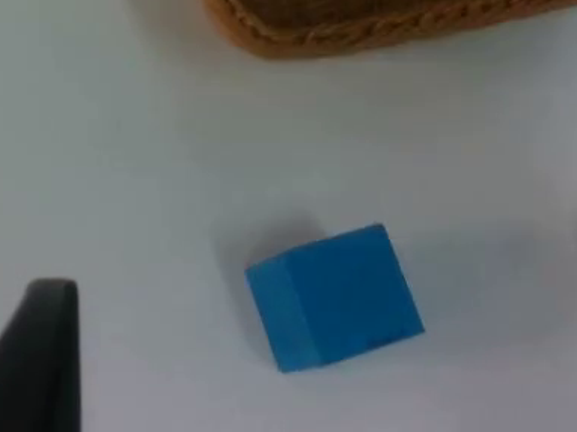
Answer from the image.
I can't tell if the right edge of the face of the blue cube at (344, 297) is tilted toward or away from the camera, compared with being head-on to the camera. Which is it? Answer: away
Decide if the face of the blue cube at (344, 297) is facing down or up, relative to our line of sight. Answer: up
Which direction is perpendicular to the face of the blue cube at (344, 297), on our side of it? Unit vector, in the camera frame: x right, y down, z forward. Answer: (0.36, -0.24, -0.90)
